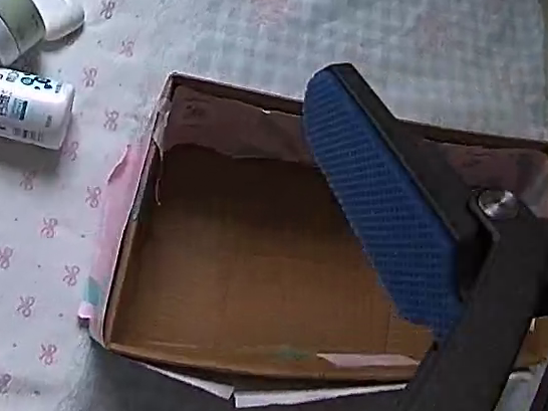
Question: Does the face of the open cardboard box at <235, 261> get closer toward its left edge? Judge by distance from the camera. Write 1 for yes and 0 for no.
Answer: 1

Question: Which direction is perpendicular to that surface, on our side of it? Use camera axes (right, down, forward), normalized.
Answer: x=0.34, y=-0.17, z=-0.92

